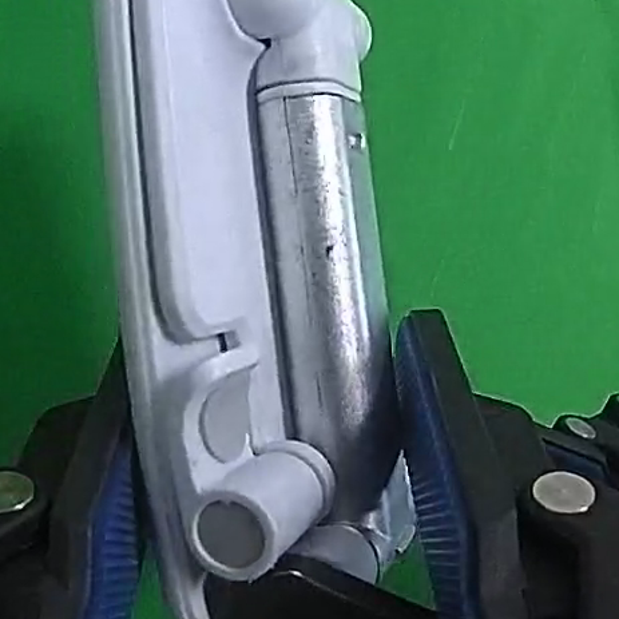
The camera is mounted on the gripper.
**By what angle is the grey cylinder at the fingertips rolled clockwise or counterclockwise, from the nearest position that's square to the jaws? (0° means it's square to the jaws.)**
9° counterclockwise

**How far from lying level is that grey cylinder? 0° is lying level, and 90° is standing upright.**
14°

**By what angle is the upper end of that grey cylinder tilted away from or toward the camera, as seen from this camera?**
5° toward

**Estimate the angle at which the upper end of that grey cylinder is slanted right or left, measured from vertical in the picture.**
8° left

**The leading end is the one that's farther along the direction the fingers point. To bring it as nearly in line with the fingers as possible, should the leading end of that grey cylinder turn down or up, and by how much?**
turn it 66° down

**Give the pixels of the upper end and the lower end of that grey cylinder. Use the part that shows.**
(302, 85) and (360, 522)

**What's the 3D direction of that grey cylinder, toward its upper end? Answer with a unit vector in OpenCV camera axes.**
(-0.13, -0.99, -0.08)

